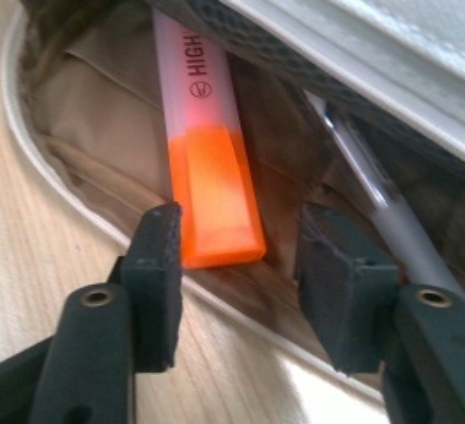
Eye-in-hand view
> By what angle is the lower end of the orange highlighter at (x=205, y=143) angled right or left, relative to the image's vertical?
13° right.
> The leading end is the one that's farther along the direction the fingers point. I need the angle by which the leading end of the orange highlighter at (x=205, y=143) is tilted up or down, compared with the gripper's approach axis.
53° up.
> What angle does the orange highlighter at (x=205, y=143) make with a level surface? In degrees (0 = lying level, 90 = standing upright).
5°.
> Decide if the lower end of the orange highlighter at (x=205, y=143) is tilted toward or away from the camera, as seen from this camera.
Toward the camera.
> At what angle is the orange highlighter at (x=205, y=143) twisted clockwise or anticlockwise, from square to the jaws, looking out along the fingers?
15° anticlockwise.
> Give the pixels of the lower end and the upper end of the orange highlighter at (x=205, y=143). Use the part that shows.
(x=234, y=264) and (x=174, y=8)
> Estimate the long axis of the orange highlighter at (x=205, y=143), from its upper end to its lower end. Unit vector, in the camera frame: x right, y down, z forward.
x=0.22, y=0.93, z=-0.30
